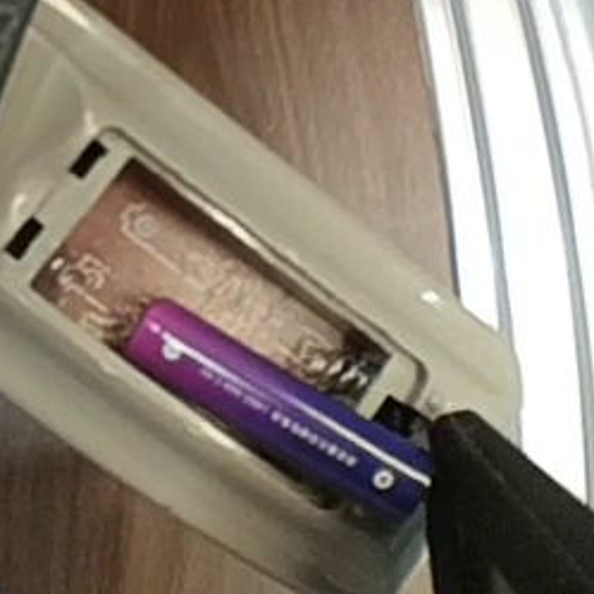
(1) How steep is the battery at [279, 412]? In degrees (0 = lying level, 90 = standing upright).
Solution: 6°
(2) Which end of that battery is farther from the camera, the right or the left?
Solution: the right end
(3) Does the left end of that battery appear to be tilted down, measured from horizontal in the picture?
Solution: nope
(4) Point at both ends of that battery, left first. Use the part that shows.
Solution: [138, 322] and [425, 497]
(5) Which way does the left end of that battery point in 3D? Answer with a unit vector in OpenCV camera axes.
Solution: x=-0.83, y=-0.53, z=-0.16
